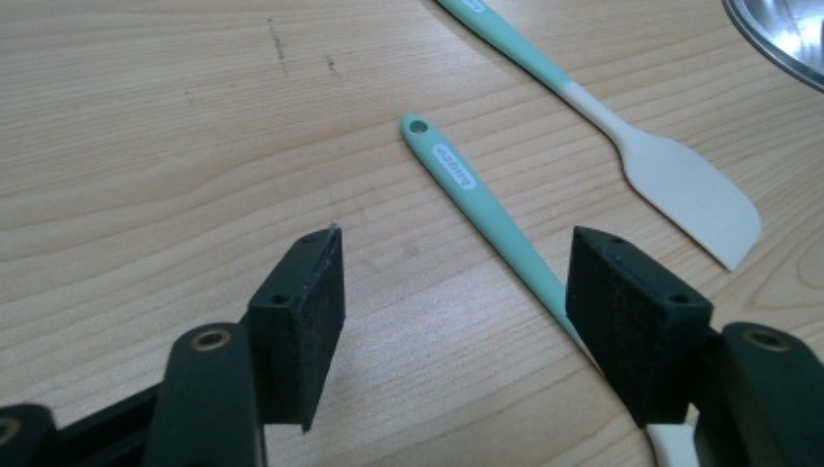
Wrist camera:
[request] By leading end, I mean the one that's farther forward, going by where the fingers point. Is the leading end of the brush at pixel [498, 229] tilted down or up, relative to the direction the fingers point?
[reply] up
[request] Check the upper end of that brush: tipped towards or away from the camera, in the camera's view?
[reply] away
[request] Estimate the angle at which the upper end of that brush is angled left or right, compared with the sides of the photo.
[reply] 39° left
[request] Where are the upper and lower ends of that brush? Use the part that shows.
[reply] [406, 114] and [597, 353]
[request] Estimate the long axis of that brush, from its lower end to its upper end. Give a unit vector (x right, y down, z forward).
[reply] [-0.56, -0.78, 0.28]
